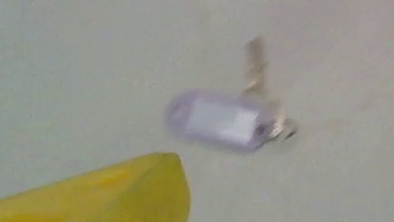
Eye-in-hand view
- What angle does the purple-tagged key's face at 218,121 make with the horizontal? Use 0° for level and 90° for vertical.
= 0°.
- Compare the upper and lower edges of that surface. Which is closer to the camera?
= Lower.
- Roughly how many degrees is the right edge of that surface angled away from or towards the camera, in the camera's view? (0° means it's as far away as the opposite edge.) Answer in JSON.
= {"direction": "towards", "degrees": 5}
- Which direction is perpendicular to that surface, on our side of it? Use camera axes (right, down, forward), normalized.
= x=-0.12, y=-0.32, z=-0.94
